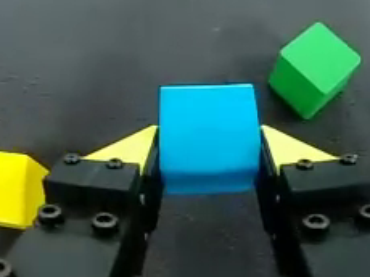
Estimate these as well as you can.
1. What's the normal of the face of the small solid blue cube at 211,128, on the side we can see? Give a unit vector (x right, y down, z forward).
x=-0.05, y=-0.51, z=-0.86
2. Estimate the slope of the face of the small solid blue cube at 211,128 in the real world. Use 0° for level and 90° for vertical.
12 degrees
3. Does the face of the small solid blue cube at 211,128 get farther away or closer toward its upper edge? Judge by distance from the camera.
farther away
